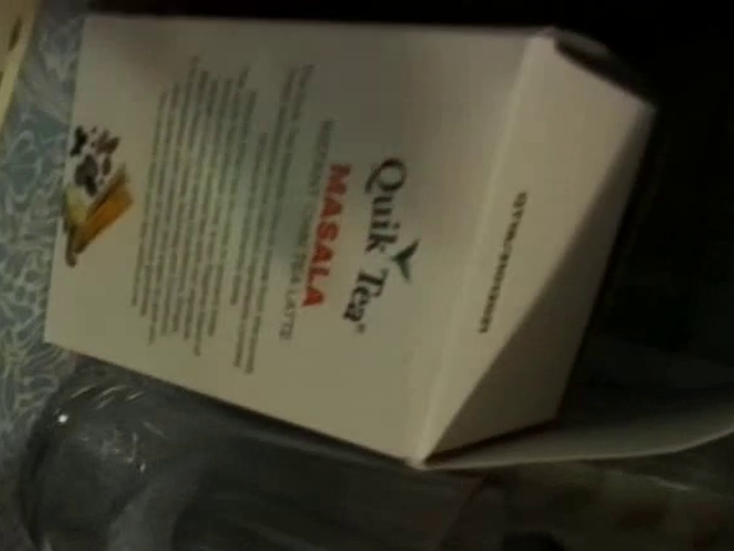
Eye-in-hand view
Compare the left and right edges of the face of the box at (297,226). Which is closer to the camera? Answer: right
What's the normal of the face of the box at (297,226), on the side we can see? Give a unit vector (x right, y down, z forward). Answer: x=-0.42, y=0.01, z=-0.91
